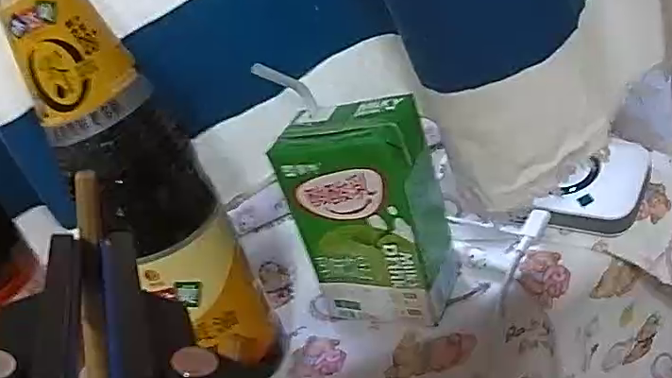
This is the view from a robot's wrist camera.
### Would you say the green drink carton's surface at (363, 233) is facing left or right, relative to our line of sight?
left

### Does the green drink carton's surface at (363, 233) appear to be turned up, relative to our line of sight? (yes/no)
no

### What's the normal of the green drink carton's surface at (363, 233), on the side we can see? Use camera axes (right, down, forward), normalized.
[-0.41, 0.57, -0.71]

